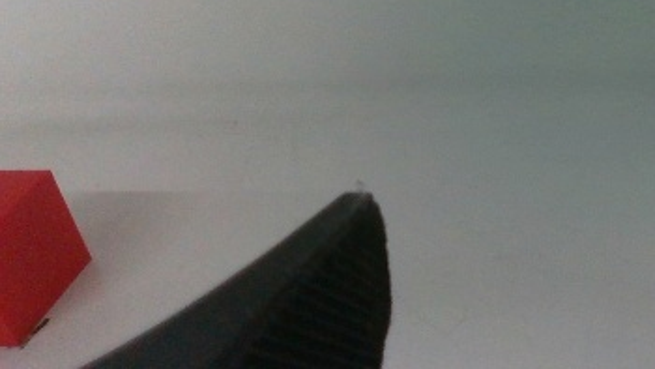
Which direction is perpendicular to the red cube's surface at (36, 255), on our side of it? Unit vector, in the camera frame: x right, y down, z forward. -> x=0.92, y=0.08, z=-0.38
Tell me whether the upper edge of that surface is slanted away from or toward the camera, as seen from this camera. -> Toward.
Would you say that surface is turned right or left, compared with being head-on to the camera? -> Right.
